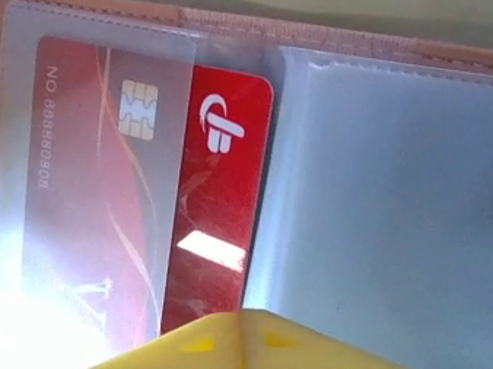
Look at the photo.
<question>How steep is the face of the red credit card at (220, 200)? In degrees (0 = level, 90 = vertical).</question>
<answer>3 deg.</answer>
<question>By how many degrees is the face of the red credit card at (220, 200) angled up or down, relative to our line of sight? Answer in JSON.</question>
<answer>{"direction": "down", "degrees": 17}</answer>
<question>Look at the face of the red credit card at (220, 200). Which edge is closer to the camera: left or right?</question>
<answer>Right.</answer>
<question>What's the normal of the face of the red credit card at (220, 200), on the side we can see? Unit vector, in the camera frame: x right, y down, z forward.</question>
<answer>x=-0.43, y=0.23, z=-0.87</answer>
